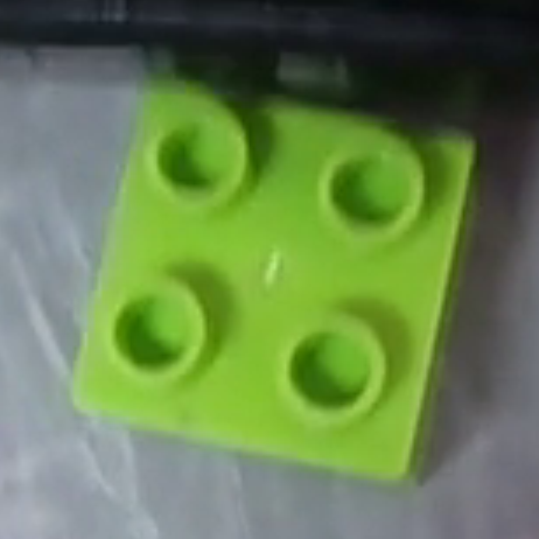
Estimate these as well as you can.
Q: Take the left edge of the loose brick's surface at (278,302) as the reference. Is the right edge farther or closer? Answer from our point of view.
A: closer
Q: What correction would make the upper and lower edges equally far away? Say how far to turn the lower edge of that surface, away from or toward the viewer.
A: turn it 9° away from the viewer
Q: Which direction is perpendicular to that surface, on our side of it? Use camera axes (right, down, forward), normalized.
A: (-0.16, -0.18, -0.97)
